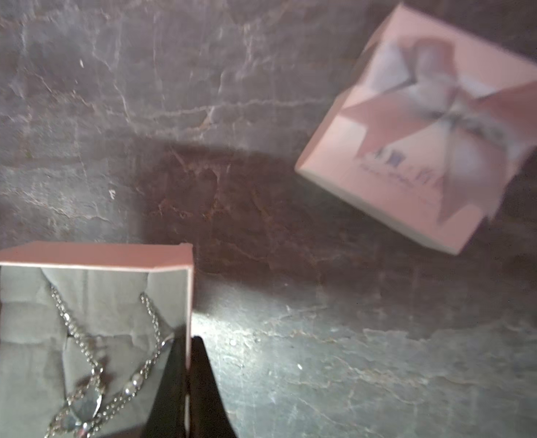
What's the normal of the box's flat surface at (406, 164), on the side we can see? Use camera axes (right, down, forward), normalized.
x=0.05, y=0.19, z=-0.98
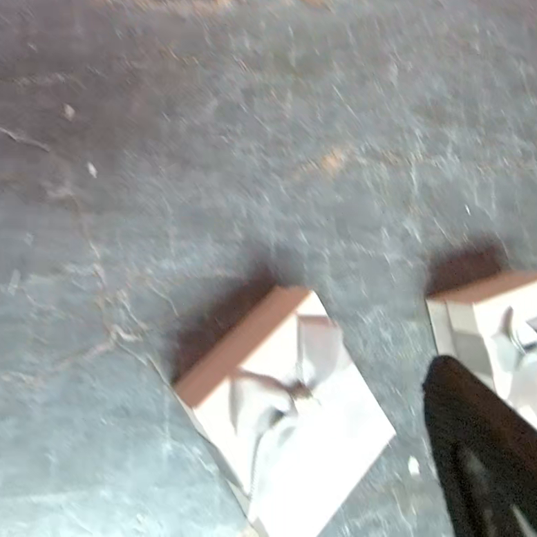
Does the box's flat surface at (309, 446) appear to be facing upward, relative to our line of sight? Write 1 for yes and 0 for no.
0
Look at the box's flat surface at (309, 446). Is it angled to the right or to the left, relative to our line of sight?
Right
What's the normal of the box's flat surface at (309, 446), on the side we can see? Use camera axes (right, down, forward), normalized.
x=0.54, y=0.10, z=-0.84
